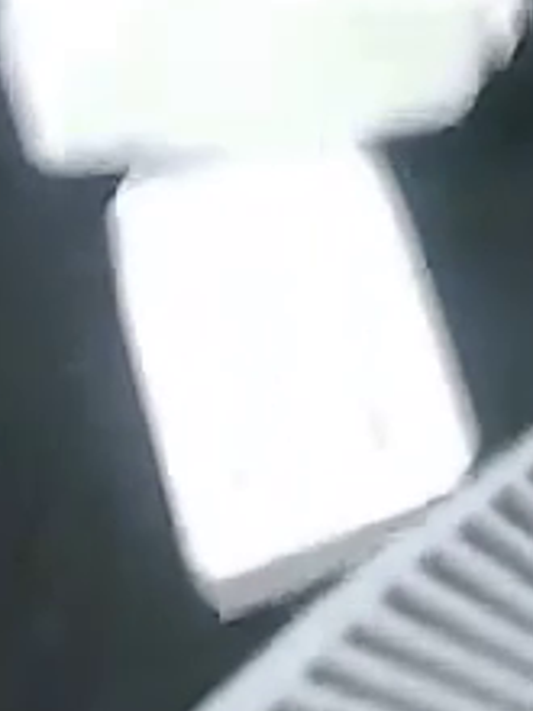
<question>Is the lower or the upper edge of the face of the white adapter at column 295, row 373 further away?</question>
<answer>The upper edge.</answer>
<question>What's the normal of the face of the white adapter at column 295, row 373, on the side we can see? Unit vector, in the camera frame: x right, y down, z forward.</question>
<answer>x=-0.12, y=-0.31, z=-0.94</answer>
